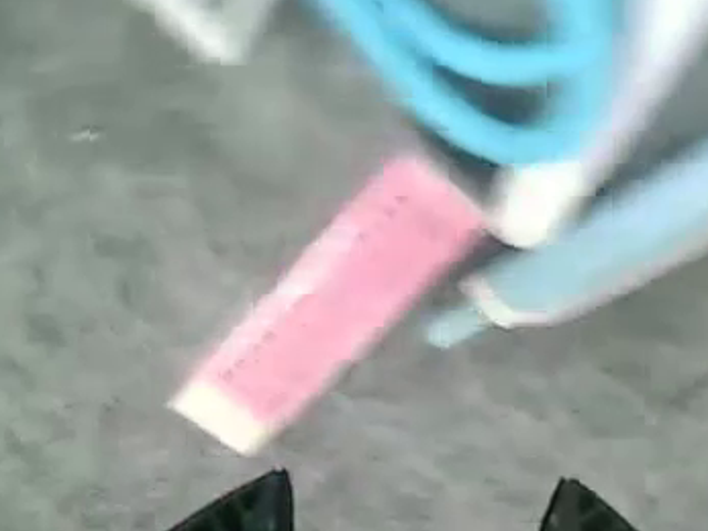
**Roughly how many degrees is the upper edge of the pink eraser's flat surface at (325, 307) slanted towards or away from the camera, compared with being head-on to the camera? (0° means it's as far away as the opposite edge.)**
25 degrees towards the camera

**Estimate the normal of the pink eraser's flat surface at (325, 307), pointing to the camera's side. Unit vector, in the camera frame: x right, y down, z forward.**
(-0.04, 0.38, -0.92)

